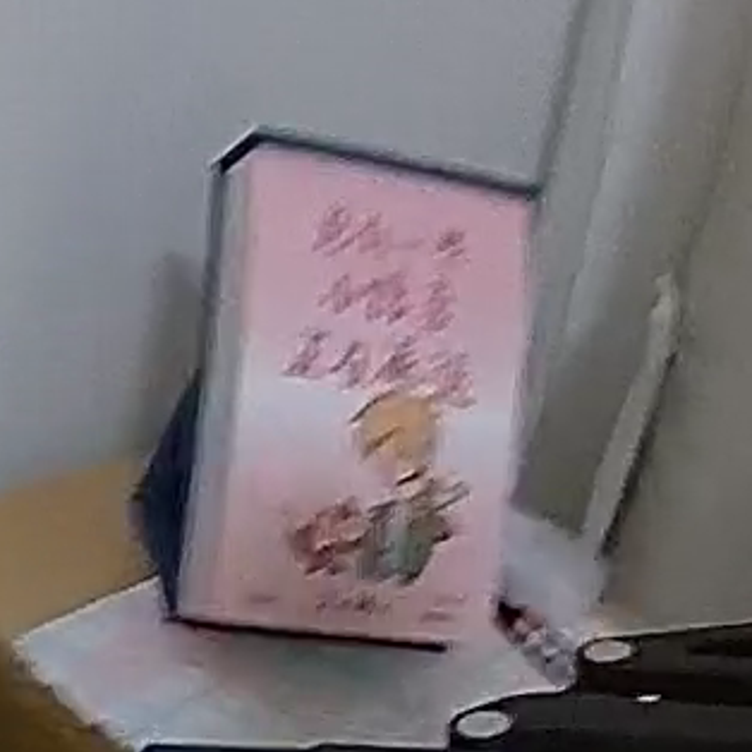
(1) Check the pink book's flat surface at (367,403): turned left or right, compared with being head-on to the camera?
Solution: Right
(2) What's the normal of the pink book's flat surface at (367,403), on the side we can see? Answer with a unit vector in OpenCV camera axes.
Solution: [0.40, -0.01, -0.92]
